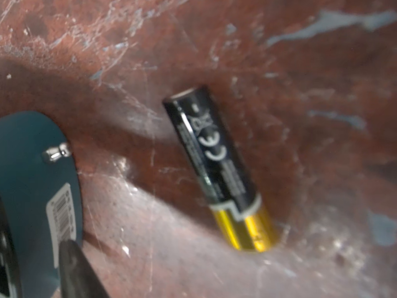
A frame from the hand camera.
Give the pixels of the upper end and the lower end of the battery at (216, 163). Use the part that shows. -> (183, 91) and (257, 252)
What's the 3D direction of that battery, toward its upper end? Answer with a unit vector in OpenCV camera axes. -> (-0.34, -0.89, -0.32)
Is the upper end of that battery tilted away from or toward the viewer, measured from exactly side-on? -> toward
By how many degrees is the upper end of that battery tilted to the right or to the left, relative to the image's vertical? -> 25° left
